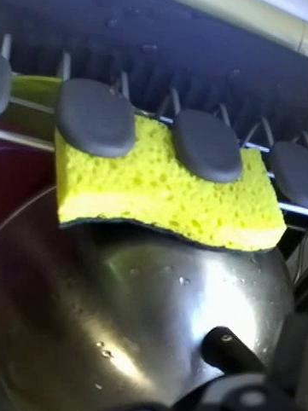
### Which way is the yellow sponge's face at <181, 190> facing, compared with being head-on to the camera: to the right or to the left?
right

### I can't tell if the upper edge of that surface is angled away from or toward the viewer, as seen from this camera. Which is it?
away

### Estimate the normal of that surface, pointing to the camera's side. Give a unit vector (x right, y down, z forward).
[0.29, -0.68, -0.67]

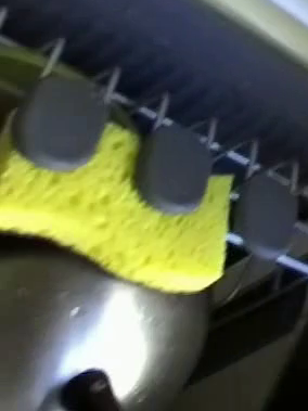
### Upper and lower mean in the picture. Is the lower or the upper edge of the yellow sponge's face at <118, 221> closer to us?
lower

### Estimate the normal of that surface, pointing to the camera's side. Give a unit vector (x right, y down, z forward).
[0.52, -0.44, -0.73]

